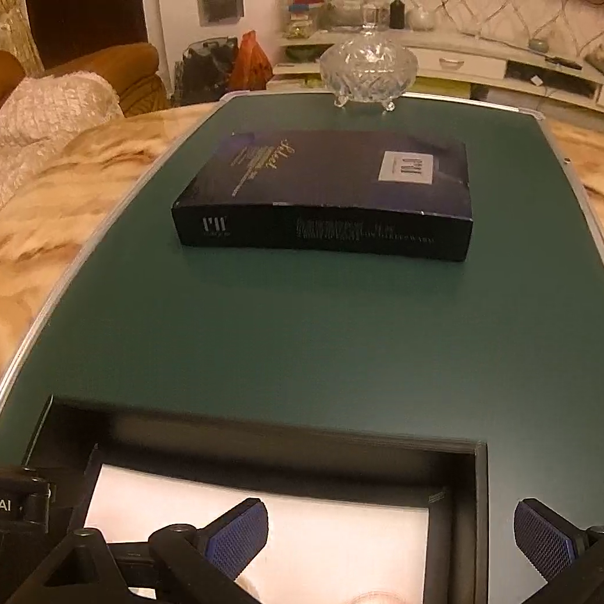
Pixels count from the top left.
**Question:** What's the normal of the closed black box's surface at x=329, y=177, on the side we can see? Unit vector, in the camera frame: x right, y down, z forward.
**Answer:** (-0.11, -0.69, -0.71)

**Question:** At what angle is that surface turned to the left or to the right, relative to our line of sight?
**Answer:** left by 5 degrees

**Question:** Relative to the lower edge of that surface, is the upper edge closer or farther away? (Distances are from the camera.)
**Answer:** farther away

